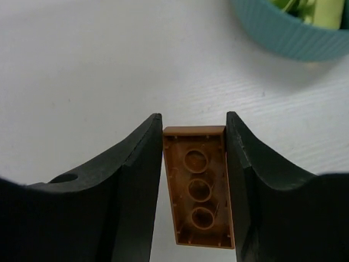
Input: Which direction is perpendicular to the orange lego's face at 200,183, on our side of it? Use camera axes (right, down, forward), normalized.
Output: (-0.30, 0.44, -0.85)
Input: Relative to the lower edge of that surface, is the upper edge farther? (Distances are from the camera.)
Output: no
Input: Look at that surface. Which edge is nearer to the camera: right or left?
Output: the right edge
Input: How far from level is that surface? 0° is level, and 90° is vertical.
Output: 32°
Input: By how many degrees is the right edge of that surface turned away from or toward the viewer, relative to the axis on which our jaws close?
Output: toward the viewer by 12°
